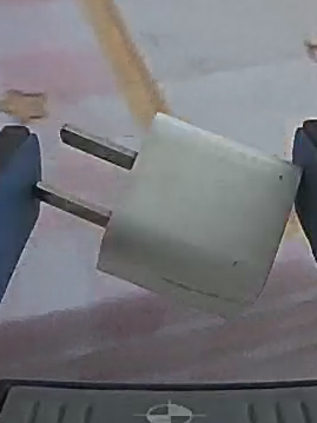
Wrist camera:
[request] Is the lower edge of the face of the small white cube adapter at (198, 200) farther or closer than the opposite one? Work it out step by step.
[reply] Normal (right, down, forward): [0.12, -0.32, -0.94]
Result: closer
